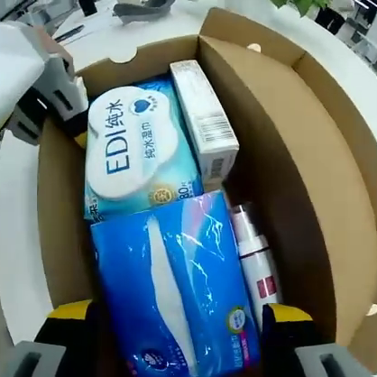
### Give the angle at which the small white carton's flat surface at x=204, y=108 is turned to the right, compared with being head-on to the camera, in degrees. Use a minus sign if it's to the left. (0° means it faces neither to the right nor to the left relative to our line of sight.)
-1

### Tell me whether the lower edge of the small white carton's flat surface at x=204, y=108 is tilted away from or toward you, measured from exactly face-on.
Toward me.

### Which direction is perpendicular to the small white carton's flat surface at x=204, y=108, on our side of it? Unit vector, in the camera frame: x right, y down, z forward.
(-0.08, -0.33, -0.94)

